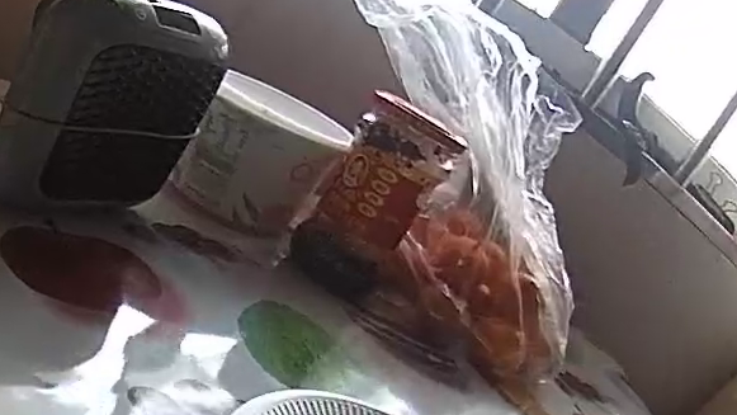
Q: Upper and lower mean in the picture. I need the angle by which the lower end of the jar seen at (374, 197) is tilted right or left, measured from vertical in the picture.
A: 29 degrees left.
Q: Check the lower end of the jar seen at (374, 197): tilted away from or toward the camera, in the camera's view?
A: Away.
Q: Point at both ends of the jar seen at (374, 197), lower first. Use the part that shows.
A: (324, 285) and (422, 109)
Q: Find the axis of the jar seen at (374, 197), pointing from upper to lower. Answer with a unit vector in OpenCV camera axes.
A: x=-0.48, y=0.86, z=0.18
